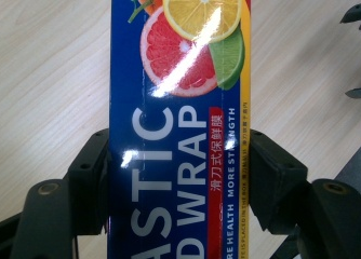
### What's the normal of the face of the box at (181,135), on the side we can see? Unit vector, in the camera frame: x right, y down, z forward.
x=0.15, y=-0.02, z=-0.99

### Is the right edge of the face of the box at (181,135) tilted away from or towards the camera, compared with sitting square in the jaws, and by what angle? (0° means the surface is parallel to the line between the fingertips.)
2° away from the camera

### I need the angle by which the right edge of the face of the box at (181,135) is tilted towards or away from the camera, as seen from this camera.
9° away from the camera

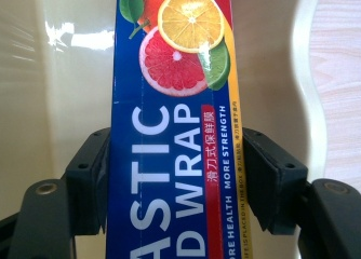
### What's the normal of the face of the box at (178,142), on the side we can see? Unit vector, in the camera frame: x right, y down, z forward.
x=0.11, y=-0.19, z=-0.97

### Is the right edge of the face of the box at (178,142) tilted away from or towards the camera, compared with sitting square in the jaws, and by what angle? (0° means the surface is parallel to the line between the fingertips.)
0°

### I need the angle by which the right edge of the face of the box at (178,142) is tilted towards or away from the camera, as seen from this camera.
6° away from the camera

